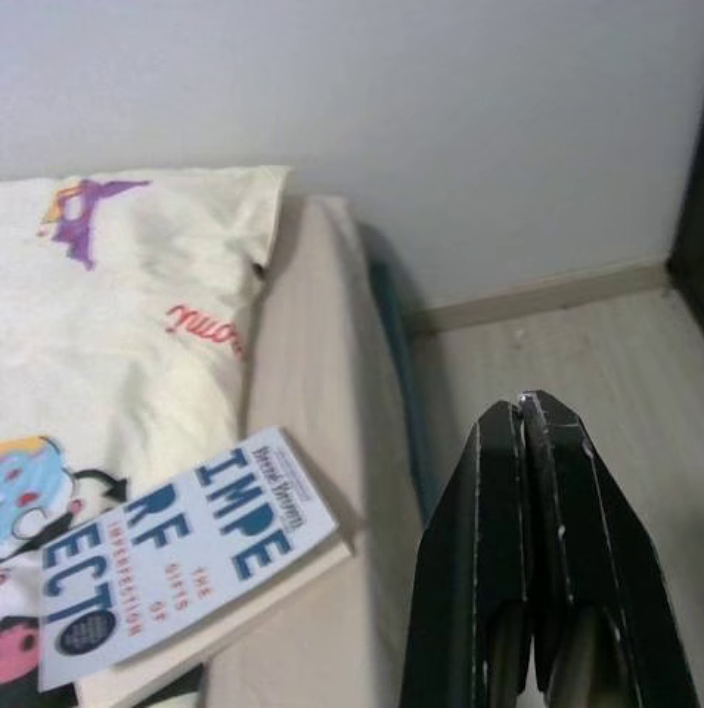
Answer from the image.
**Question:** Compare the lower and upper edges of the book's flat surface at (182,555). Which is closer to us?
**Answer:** lower

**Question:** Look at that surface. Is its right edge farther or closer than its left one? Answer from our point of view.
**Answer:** closer

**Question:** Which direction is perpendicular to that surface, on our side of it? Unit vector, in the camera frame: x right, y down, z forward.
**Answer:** [-0.23, -0.76, -0.61]

